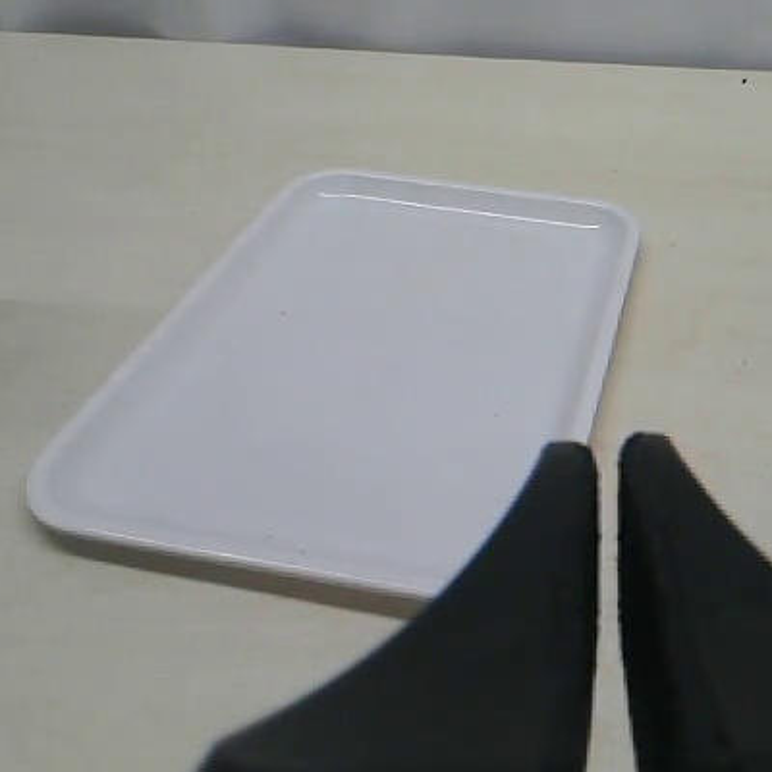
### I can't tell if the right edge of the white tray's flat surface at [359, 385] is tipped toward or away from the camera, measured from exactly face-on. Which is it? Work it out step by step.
Normal (right, down, forward): [-0.09, -0.74, -0.66]
Result: toward the camera

